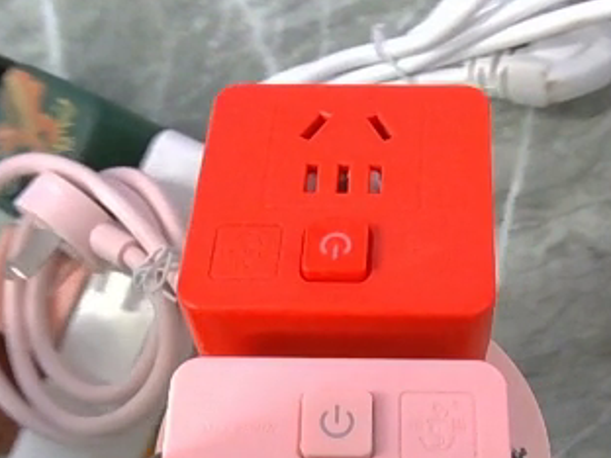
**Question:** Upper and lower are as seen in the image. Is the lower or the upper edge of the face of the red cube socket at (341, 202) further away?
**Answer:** Upper

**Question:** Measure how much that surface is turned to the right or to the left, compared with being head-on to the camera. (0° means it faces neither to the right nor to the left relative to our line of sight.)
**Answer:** 11° left

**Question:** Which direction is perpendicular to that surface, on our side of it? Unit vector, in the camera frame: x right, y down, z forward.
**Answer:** (-0.19, -0.55, -0.81)

